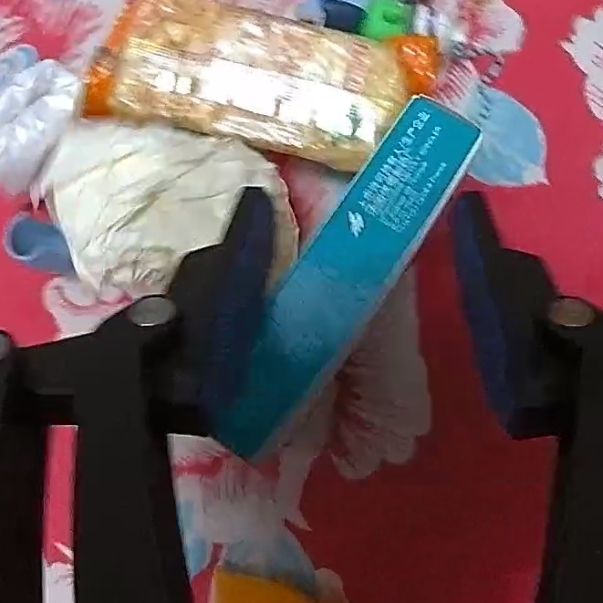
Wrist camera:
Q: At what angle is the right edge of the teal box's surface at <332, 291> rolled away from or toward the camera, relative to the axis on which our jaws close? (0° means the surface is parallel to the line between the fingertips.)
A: away by 1 deg
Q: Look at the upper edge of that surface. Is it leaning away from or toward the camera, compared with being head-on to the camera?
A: away
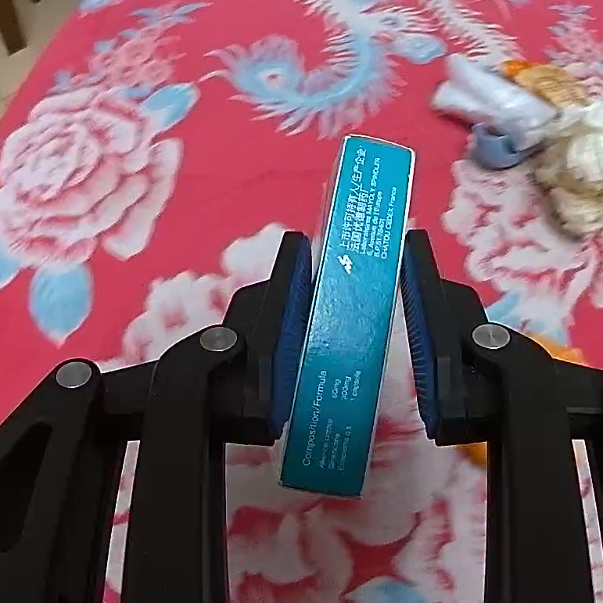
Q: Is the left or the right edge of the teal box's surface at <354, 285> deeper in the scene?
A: right
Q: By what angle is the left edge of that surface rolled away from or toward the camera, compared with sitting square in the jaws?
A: toward by 10 deg
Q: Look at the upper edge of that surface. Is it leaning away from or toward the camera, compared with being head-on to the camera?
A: away
